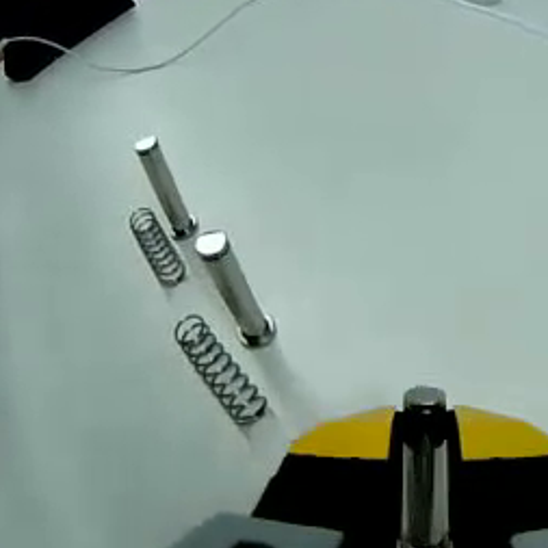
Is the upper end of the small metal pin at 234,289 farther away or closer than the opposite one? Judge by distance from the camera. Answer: Closer.
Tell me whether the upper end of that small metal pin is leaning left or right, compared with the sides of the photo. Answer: Left.
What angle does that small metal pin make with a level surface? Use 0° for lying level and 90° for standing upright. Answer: 89°.
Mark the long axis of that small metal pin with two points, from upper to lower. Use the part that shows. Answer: 206,233 and 265,344
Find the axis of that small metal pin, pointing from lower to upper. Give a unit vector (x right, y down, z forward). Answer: x=-0.24, y=-0.60, z=-0.77
